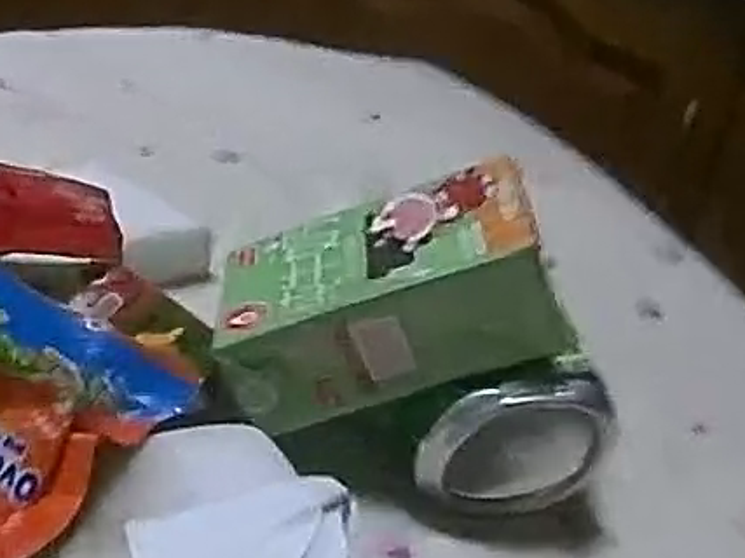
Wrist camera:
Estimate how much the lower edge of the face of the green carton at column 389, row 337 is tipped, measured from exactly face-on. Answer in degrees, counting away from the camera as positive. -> 34
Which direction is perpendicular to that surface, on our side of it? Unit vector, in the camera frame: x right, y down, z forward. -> [0.02, 0.52, -0.85]
